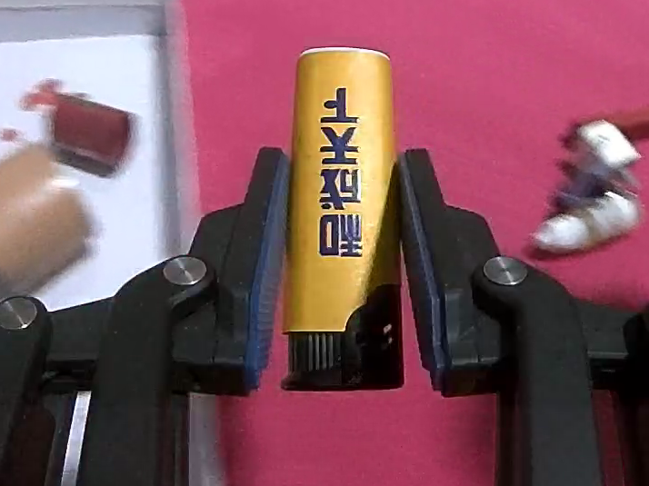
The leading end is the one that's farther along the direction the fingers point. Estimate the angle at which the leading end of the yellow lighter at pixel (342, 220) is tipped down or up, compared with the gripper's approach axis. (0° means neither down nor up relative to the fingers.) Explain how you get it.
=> Ends: upper (342, 48); lower (342, 390)
Axis, lower to upper (right, down, forward): x=0.01, y=-0.98, z=0.21
Fingers: x=0.01, y=-0.59, z=0.80
Result: 42° up.
